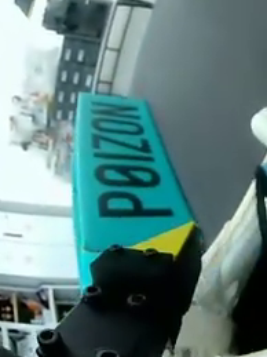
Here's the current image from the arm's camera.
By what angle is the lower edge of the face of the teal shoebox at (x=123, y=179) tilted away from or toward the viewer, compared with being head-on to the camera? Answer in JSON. {"direction": "toward", "degrees": 48}
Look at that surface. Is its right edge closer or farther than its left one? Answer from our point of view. Farther.
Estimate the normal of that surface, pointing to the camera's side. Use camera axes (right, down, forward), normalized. (0.16, -0.74, -0.65)
